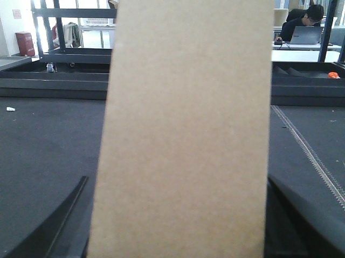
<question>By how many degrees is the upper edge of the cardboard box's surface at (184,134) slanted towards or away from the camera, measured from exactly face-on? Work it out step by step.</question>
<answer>Normal (right, down, forward): [-0.04, -0.06, -1.00]
Result: 2 degrees away</answer>
